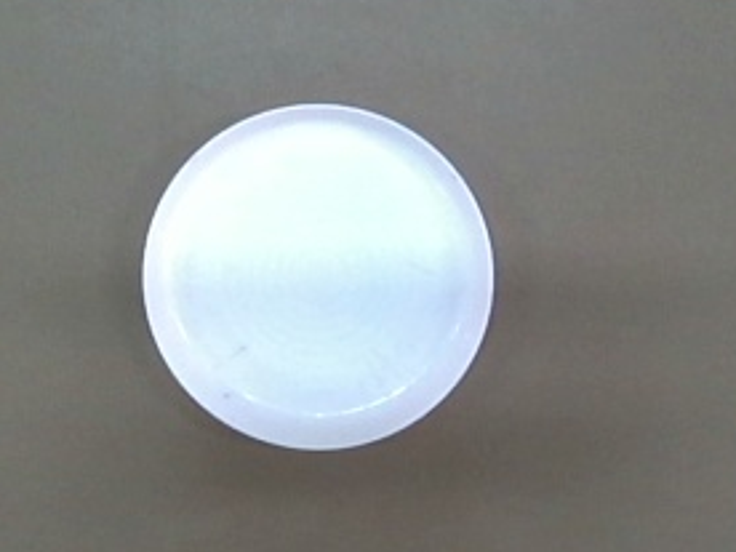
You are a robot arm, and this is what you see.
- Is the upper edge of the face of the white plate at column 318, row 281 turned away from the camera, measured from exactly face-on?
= nope
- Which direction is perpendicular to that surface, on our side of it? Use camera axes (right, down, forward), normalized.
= (0.03, 0.17, -0.99)
